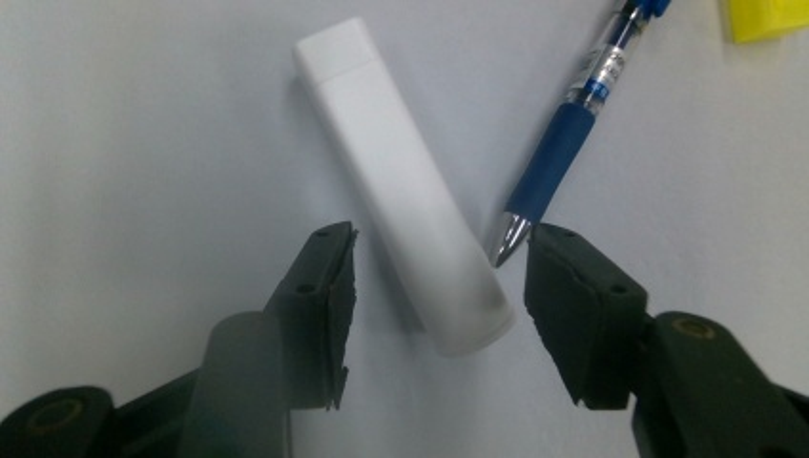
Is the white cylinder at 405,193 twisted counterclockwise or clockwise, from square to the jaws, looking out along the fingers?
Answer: counterclockwise
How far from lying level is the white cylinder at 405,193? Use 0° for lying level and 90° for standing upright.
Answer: 3 deg
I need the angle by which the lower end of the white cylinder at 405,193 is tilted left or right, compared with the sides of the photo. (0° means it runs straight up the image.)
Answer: 25 deg right
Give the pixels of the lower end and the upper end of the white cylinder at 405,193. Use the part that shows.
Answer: 477,349 and 328,27
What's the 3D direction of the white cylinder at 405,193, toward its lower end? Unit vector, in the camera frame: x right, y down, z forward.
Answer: x=0.42, y=0.91, z=0.04
